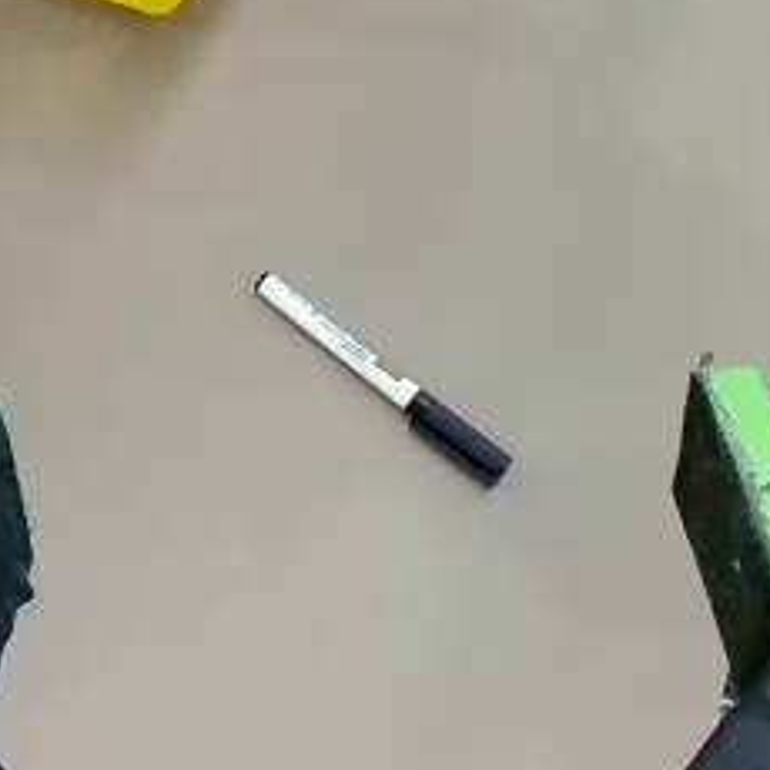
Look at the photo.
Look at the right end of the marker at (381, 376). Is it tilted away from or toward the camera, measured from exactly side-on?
toward

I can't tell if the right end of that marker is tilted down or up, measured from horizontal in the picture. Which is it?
down

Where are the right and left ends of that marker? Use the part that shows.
(503, 474) and (260, 277)

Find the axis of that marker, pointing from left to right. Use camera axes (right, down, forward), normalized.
[0.75, 0.62, -0.22]

